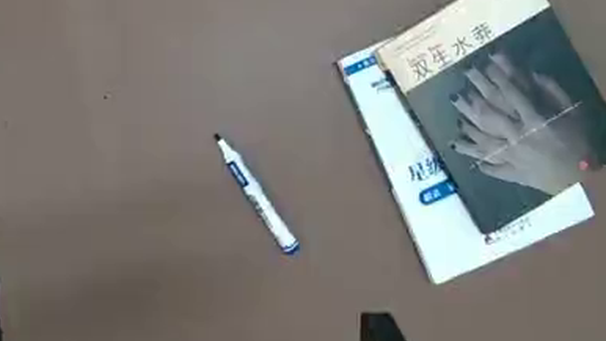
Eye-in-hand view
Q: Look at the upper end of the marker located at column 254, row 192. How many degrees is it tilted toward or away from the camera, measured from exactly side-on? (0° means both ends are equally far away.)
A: toward by 7 deg
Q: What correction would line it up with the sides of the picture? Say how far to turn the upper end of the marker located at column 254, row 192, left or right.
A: turn it right by 33 deg
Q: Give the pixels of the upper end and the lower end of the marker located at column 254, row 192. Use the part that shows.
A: column 215, row 134 and column 293, row 252
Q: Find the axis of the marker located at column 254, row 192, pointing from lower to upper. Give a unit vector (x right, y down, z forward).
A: x=-0.54, y=-0.83, z=-0.14
